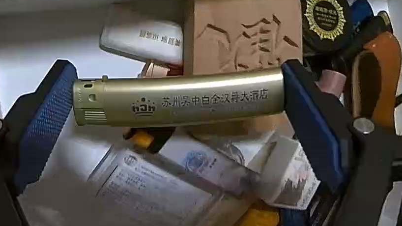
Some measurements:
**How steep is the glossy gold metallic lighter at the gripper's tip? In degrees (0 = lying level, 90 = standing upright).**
19 degrees

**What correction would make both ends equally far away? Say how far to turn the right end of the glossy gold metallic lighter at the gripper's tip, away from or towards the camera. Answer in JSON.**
{"turn": "away", "degrees": 4}

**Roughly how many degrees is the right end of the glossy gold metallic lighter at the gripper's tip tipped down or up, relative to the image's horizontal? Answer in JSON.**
{"direction": "up", "degrees": 4}

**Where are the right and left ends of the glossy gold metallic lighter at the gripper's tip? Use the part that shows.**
(289, 89) and (72, 104)

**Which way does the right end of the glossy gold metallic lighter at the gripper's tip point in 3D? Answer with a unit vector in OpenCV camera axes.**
[1.00, -0.08, 0.00]

